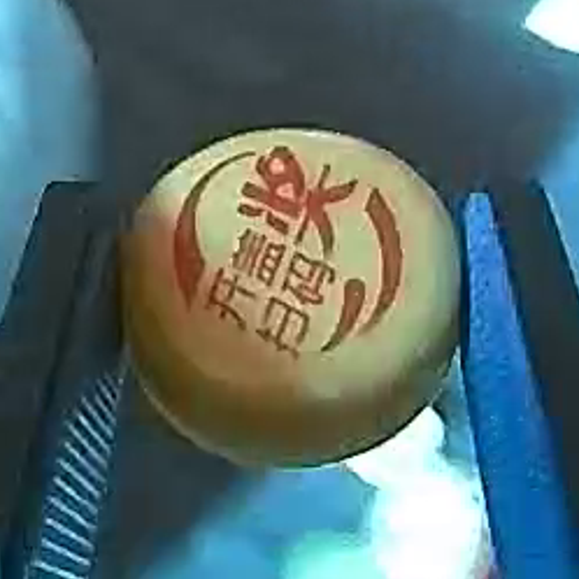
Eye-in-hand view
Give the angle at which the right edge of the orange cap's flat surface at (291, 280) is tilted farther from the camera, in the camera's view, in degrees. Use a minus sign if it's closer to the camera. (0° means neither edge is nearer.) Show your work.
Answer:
Normal (right, down, forward): (0.02, -0.48, -0.88)
Result: 1
